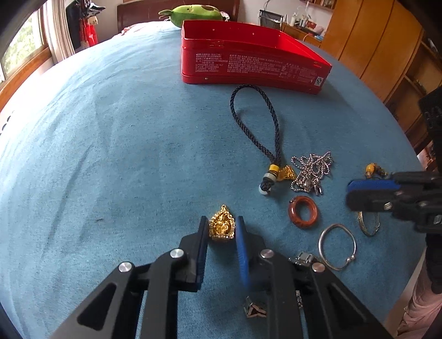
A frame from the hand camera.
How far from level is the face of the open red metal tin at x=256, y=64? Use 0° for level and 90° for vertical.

87°

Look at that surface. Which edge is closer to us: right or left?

the left edge

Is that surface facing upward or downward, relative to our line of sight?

downward

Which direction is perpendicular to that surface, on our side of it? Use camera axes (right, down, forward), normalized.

[0.18, 0.83, -0.53]

